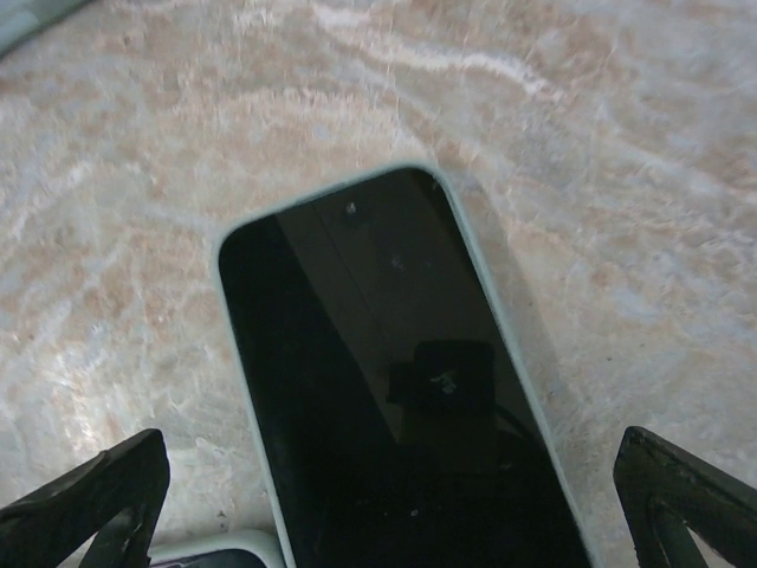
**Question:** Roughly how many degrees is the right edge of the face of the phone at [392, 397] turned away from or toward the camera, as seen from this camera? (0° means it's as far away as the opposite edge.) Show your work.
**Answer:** Normal (right, down, forward): x=-0.10, y=-0.20, z=-0.97
Result: Toward by 4°

